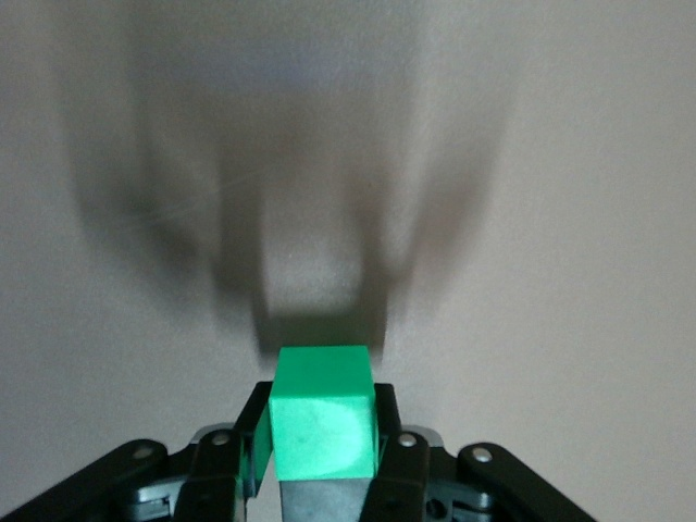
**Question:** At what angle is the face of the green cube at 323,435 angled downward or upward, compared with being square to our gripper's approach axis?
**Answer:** 7 deg downward

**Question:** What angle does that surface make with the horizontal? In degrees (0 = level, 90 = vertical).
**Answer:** 12 deg

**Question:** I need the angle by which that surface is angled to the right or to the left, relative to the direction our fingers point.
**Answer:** 0 deg

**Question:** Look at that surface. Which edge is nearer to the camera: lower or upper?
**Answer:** the upper edge

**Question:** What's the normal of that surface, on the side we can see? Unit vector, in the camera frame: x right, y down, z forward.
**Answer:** x=-0.01, y=0.19, z=-0.98

